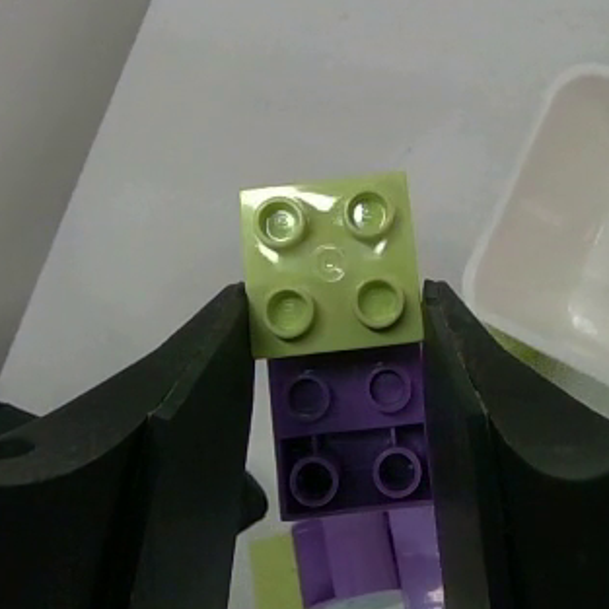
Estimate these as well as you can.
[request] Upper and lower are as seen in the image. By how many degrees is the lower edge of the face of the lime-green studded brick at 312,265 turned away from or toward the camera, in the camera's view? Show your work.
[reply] Normal (right, down, forward): x=-0.04, y=0.06, z=-1.00
Result: 1 degree away from the camera
